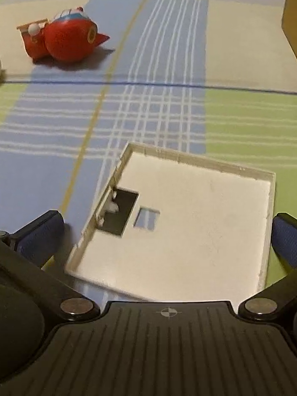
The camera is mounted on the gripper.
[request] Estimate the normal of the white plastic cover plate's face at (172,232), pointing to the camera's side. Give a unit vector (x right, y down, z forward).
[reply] (-0.04, -0.55, -0.84)
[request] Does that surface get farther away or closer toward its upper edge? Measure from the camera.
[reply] farther away
